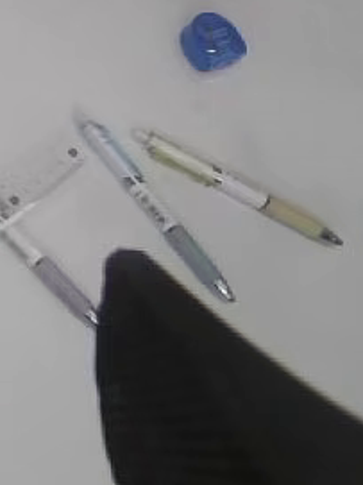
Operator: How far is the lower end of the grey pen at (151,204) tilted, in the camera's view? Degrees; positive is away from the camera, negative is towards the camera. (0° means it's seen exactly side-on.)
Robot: 0
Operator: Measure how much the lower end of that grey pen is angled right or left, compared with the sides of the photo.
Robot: 39° right
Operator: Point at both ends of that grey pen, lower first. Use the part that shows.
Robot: (230,302) and (79,114)
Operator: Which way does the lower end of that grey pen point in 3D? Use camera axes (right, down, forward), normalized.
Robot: x=0.61, y=0.79, z=0.06
